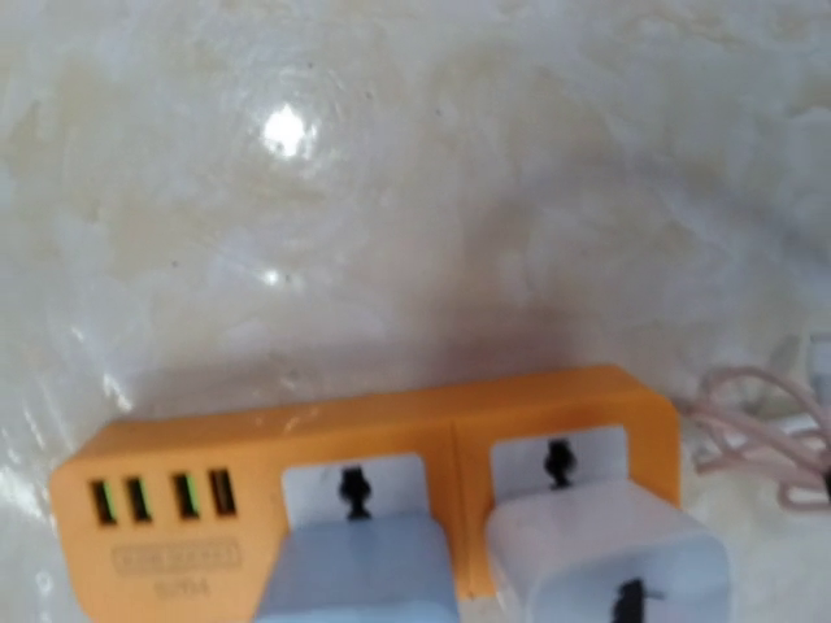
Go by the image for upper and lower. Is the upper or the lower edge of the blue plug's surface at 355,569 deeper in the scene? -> upper
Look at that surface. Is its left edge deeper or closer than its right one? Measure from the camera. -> deeper
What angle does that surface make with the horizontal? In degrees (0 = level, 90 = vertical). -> 89 degrees
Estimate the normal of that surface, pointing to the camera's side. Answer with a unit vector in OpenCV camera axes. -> [-0.11, -0.98, -0.13]
